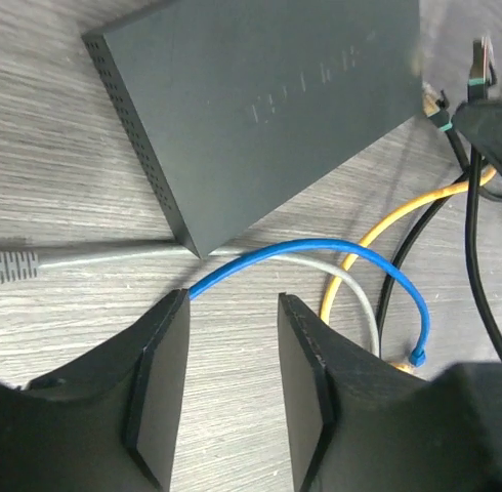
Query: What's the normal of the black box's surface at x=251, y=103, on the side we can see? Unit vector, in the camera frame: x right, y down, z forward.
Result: (0.58, 0.37, -0.73)
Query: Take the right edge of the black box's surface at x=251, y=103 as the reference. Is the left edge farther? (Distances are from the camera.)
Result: No.
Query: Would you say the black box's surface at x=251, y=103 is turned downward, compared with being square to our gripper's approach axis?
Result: No.
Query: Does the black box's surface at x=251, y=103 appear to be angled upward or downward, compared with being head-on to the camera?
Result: Downward.
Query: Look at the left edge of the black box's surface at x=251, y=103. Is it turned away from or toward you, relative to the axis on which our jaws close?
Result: Toward me.
